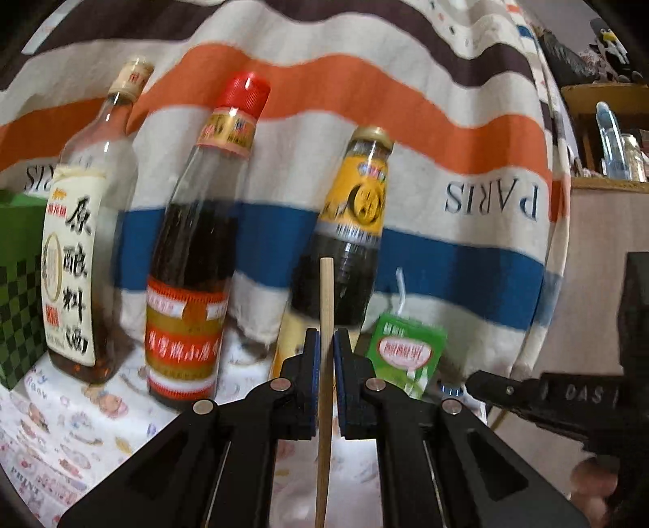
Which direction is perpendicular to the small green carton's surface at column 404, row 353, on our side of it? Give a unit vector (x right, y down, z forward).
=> (-0.37, -0.07, -0.93)
